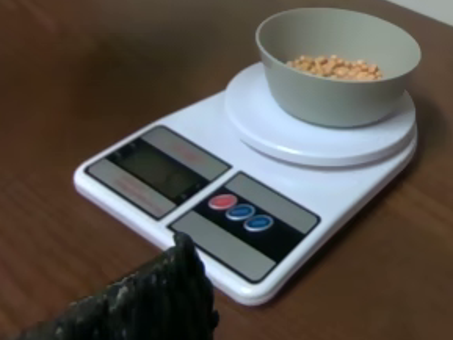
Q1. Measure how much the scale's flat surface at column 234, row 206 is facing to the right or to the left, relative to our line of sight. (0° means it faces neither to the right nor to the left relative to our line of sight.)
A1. left by 8 deg

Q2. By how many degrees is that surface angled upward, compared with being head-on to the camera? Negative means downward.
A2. 43

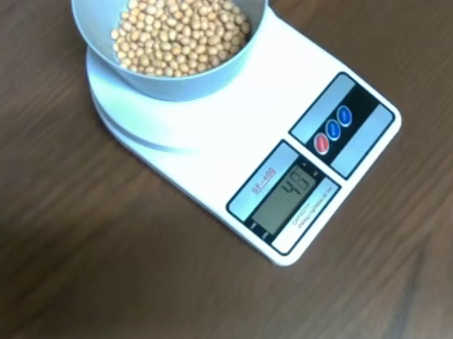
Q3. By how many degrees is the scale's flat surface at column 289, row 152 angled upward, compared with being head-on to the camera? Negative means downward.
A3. 22

